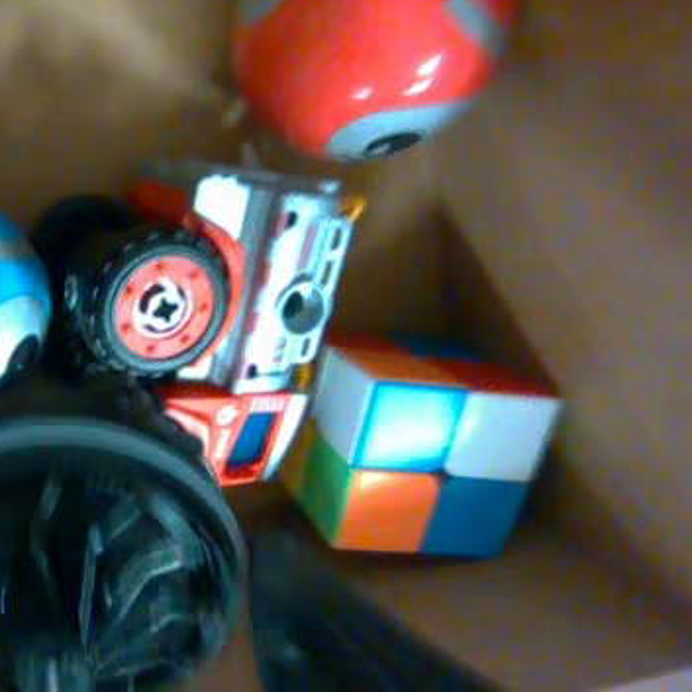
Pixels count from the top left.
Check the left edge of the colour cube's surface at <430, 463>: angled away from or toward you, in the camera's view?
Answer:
Toward
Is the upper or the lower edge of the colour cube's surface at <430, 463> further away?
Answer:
Lower
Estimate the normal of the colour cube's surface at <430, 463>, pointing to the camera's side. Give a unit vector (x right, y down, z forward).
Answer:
(0.35, 0.28, -0.89)
